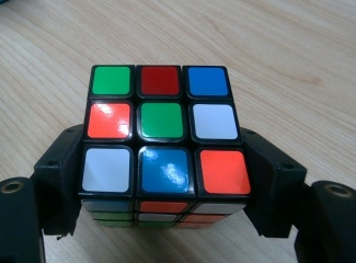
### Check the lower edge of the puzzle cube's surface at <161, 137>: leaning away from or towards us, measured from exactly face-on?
Towards us.

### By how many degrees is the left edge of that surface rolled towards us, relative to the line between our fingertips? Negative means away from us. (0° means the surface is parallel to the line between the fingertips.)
-3

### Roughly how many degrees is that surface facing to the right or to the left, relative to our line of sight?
4 deg to the right.

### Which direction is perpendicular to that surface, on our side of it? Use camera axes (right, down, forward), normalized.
(0.13, -0.44, -0.89)

